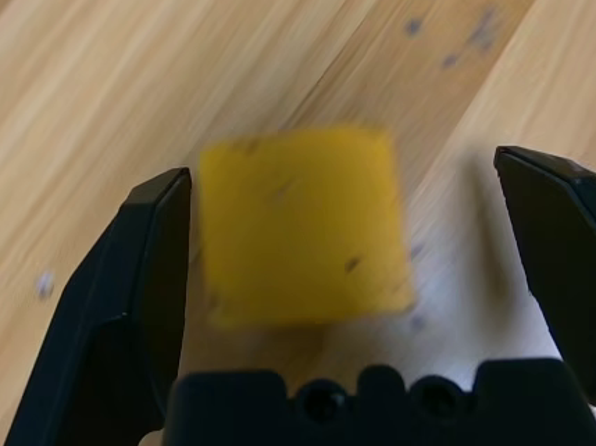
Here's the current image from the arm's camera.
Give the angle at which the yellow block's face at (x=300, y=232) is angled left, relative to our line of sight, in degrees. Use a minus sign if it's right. 5
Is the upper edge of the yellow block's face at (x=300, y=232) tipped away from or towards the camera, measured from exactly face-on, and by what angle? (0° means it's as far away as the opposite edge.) away from the camera by 5 degrees
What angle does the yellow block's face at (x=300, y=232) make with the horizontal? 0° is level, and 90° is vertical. 2 degrees
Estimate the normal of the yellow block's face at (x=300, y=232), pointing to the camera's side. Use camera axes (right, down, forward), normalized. (-0.08, -0.11, -0.99)
